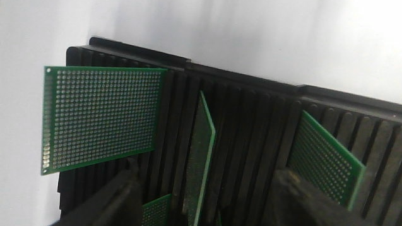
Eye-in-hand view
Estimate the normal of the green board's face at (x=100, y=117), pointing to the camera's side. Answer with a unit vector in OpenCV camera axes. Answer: x=0.73, y=0.28, z=-0.62
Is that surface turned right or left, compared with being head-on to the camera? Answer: Right.
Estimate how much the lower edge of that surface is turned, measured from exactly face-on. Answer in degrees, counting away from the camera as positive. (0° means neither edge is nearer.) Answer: 20
